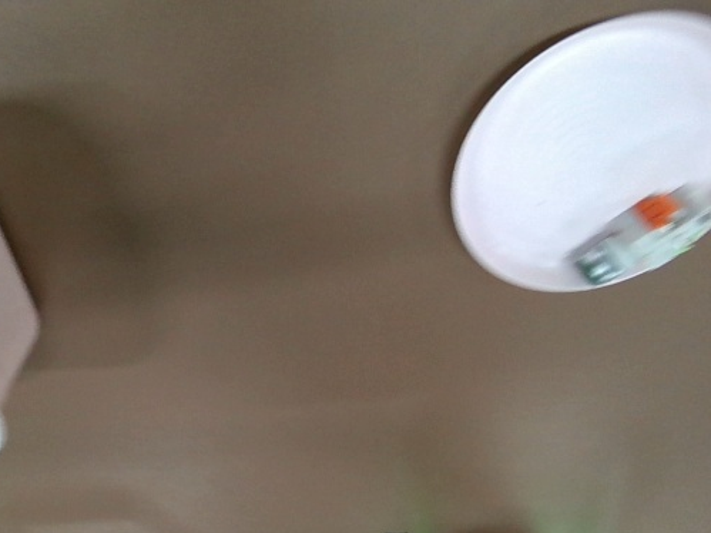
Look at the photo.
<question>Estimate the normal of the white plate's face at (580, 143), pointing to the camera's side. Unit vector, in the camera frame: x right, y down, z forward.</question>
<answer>(0.05, 0.52, -0.86)</answer>
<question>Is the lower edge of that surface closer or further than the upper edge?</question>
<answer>Further.</answer>
